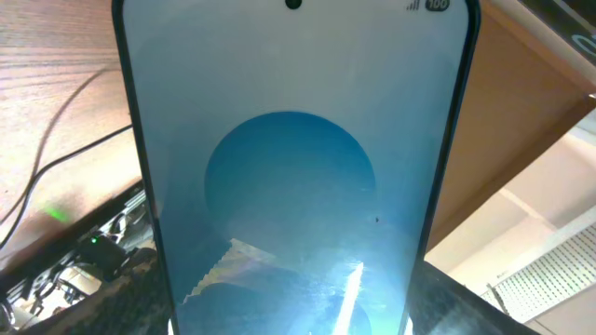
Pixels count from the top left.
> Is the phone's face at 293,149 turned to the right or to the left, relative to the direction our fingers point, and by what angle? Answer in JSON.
{"direction": "left", "degrees": 2}
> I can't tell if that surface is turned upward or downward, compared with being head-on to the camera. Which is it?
down
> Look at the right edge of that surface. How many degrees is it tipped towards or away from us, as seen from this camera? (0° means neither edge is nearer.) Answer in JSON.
{"direction": "towards", "degrees": 3}
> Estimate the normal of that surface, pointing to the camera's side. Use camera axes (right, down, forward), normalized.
(-0.04, 0.37, -0.93)
